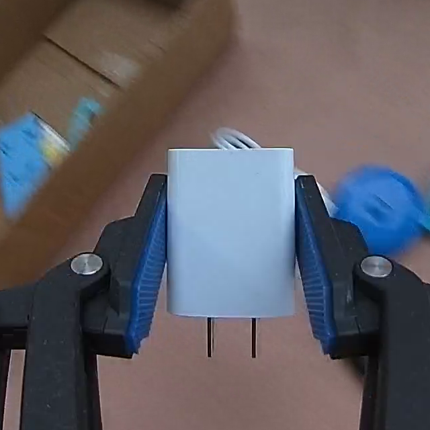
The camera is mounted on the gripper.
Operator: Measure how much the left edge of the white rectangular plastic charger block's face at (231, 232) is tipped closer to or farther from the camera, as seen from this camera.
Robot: Farther by 5 deg
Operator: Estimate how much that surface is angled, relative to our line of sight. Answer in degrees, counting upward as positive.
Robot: 4
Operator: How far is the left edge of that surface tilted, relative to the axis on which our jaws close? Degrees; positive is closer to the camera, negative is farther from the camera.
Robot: -5
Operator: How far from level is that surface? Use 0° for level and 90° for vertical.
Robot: 11 deg
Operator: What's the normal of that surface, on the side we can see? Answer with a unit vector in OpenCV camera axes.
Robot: [-0.13, -0.12, -0.98]
